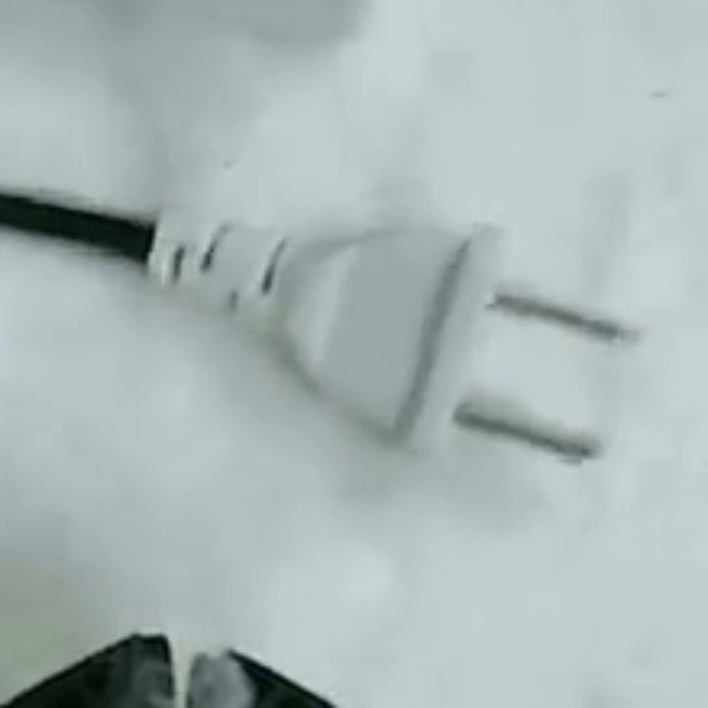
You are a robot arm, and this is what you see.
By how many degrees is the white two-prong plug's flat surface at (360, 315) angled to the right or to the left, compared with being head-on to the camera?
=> 3 degrees right.
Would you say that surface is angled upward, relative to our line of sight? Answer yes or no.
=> Yes.
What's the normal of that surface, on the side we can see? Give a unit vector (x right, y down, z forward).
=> x=0.04, y=-0.21, z=-0.98
